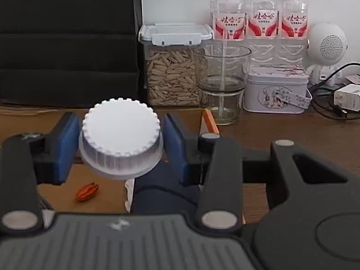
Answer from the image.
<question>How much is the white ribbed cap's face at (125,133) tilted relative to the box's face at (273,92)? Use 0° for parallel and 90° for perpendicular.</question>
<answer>61 degrees</answer>
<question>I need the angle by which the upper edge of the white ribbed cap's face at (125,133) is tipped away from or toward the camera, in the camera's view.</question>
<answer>37 degrees away from the camera</answer>
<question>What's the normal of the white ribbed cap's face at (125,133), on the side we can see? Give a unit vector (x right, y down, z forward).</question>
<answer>[0.08, -0.60, -0.80]</answer>
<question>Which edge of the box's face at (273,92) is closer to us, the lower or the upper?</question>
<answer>the upper edge</answer>
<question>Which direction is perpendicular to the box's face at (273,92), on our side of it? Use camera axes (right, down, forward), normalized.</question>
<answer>[-0.14, 0.39, -0.91]</answer>
